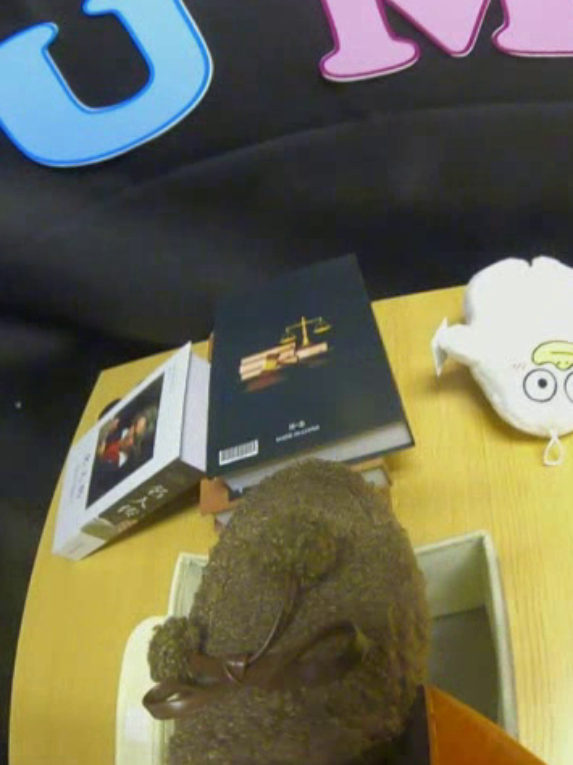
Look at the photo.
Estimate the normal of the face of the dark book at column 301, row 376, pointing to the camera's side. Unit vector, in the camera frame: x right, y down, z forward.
[-0.37, -0.66, -0.66]
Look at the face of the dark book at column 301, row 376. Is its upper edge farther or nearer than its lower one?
farther
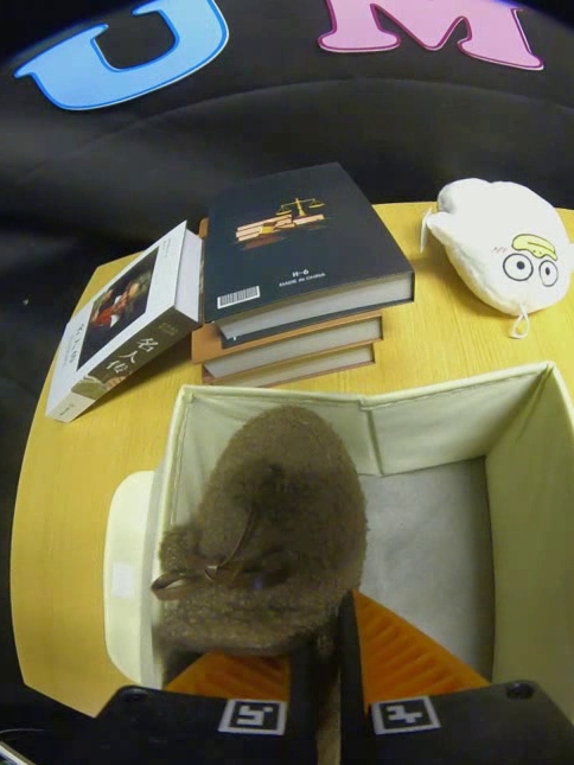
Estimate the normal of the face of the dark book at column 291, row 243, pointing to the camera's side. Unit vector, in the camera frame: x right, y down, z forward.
[-0.25, -0.49, -0.83]
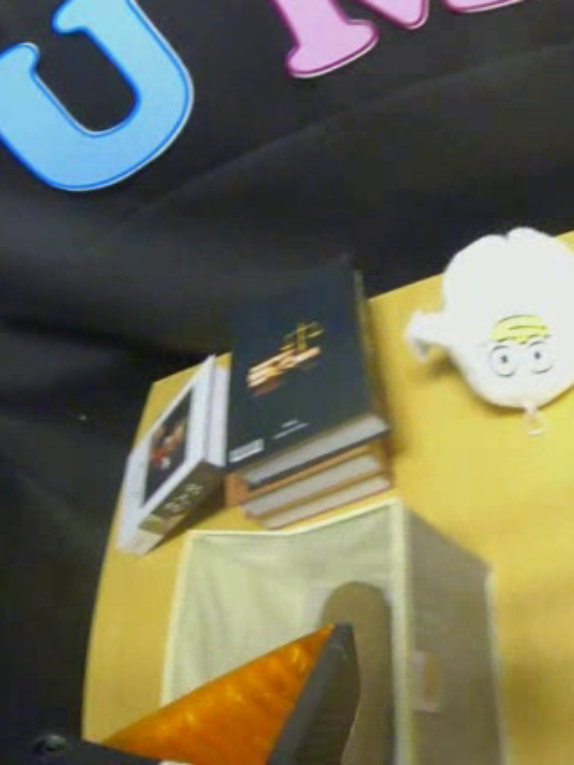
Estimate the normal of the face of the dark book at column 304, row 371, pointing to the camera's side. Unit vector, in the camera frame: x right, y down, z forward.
[-0.56, -0.58, -0.59]
